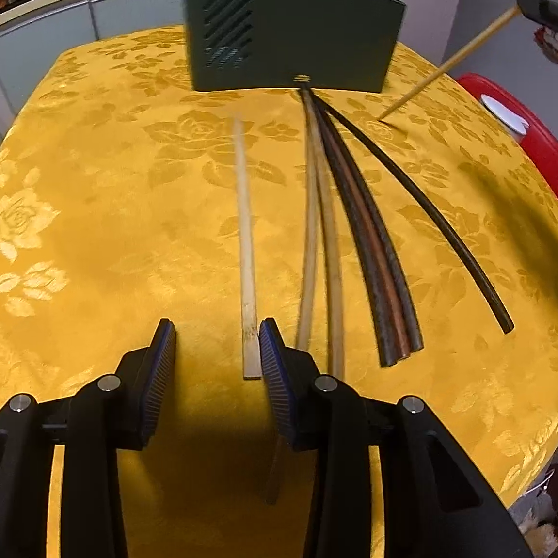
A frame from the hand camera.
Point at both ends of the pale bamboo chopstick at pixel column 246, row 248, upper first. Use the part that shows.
column 237, row 117 and column 251, row 379
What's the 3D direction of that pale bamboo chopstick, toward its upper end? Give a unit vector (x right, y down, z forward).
(-0.09, -0.89, 0.45)
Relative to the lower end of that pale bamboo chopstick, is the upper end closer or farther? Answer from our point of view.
Farther.
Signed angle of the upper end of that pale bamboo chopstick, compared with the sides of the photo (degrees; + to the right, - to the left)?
-3
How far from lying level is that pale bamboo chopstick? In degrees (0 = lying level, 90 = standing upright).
0 degrees.
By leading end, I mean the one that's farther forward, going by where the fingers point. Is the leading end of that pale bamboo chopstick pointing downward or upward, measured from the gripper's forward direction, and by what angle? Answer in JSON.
{"direction": "up", "degrees": 43}
